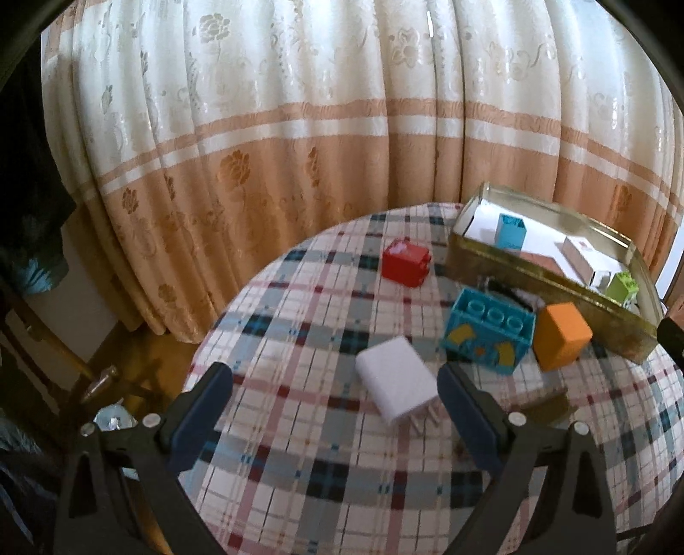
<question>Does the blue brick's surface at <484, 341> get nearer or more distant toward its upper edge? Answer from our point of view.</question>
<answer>nearer</answer>
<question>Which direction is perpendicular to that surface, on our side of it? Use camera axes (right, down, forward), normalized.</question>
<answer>[-0.60, 0.50, -0.63]</answer>
